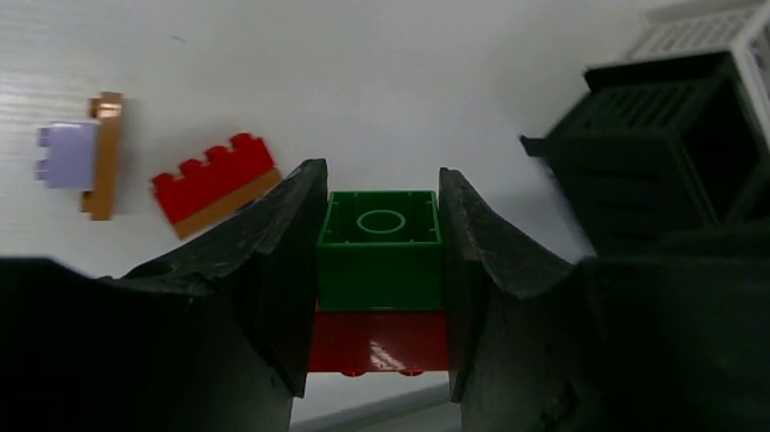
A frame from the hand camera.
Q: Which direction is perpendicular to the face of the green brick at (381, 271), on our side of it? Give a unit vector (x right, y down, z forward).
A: [0.00, 0.51, -0.86]
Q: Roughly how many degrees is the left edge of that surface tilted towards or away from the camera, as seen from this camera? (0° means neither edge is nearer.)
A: 0 deg.
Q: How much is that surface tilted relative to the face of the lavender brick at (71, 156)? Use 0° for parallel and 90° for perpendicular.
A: 35 deg.
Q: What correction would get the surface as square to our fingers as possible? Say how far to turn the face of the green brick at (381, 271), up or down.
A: Turn it 31 deg down.
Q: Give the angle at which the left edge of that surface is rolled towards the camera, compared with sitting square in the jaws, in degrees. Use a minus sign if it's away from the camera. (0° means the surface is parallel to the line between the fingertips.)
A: 2
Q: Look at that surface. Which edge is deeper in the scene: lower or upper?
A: Lower.
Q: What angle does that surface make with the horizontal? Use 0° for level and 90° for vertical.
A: 36 deg.
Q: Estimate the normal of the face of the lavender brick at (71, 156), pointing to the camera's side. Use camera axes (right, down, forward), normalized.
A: [0.47, 0.12, -0.87]
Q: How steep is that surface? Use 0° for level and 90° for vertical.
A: 1 deg.
